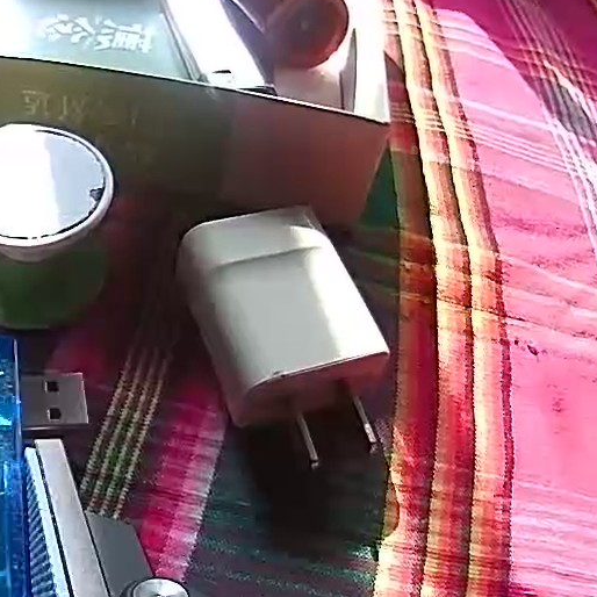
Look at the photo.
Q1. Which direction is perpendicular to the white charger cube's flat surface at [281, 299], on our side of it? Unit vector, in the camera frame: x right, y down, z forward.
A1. (0.23, -0.58, -0.78)

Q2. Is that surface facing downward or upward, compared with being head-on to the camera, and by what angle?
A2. up by 37 deg

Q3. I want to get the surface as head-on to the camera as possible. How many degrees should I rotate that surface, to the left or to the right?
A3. turn it left by 15 deg

